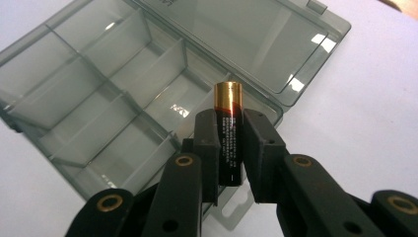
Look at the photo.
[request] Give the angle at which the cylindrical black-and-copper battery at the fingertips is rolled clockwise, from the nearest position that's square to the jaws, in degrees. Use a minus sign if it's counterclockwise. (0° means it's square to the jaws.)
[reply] -1
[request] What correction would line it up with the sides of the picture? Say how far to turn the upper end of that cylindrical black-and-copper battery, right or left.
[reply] turn it right by 1°
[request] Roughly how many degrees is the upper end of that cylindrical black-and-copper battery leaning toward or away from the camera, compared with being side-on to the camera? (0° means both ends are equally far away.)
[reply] away by 2°
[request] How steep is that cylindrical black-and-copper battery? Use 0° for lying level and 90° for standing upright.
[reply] 13°
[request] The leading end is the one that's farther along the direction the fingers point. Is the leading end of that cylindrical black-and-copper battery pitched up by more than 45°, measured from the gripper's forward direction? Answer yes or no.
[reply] yes
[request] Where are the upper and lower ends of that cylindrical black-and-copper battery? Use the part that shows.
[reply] (229, 82) and (231, 185)
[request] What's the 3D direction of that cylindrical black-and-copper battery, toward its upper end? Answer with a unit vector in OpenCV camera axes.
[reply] (-0.01, -1.00, 0.10)
